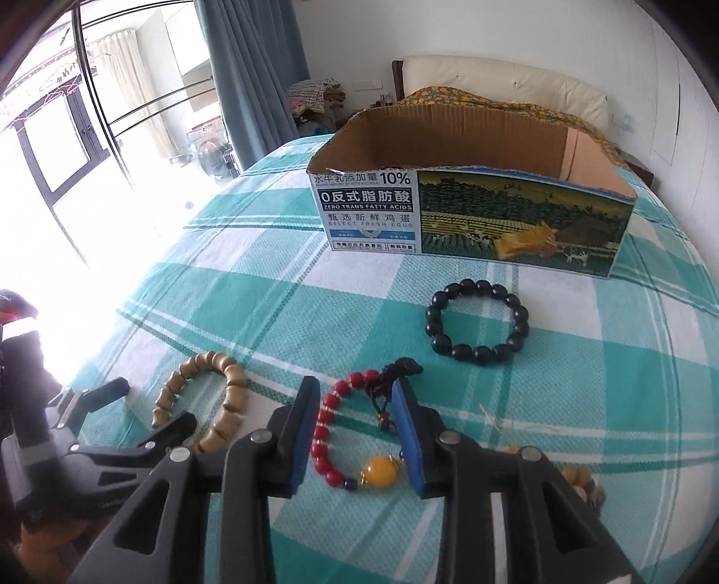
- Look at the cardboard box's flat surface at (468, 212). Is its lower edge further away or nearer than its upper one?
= further away
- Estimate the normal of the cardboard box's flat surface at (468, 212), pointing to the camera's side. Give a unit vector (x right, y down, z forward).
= (-0.26, 0.75, -0.61)
